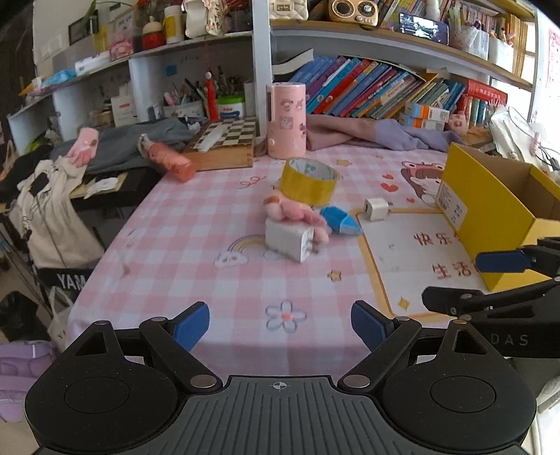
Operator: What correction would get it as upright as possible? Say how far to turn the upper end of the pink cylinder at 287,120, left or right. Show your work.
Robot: Ends: upper 288,82; lower 287,159
Axis, lower to upper (right, down, forward): [0.00, -0.81, -0.59]
Up: [-0.02, -0.80, -0.61]
Result: Turn it left by 1°
